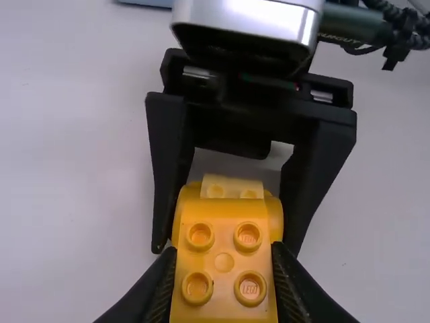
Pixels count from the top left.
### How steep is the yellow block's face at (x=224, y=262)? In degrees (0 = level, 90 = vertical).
5°.

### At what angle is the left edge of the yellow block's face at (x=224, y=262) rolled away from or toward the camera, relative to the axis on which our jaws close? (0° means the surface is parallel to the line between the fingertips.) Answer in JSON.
{"direction": "toward", "degrees": 2}

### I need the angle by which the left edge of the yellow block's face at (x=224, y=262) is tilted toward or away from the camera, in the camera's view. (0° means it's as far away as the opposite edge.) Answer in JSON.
{"direction": "toward", "degrees": 3}

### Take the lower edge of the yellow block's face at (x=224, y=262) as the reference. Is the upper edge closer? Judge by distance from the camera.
Nope.

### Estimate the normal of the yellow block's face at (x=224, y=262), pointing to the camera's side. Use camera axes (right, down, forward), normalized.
x=0.01, y=-0.61, z=-0.79

